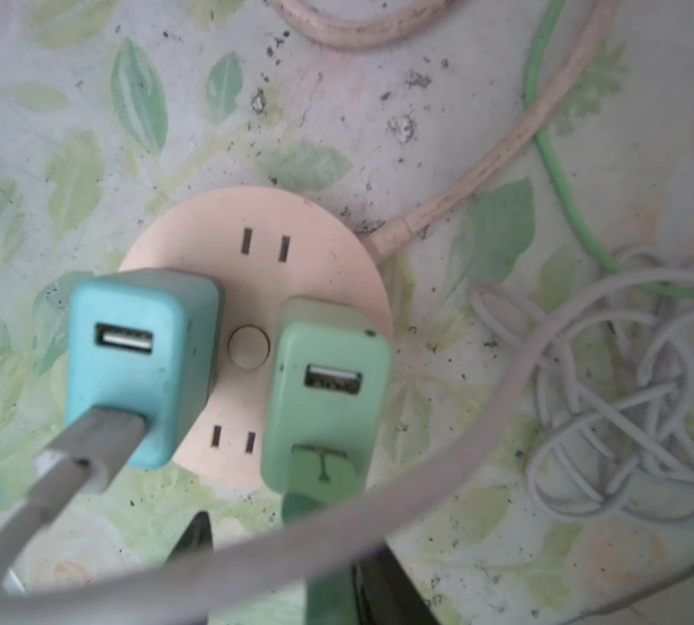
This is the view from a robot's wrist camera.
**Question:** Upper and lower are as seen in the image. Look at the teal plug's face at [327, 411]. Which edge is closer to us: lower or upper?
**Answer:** upper

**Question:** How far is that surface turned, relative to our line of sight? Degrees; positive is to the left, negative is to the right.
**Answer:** -6

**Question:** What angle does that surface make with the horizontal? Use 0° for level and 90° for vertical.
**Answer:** 2°

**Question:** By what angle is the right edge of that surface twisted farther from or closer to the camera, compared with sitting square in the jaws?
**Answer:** closer by 2°

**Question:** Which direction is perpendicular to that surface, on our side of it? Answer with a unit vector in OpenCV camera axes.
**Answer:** x=0.16, y=0.14, z=-0.98

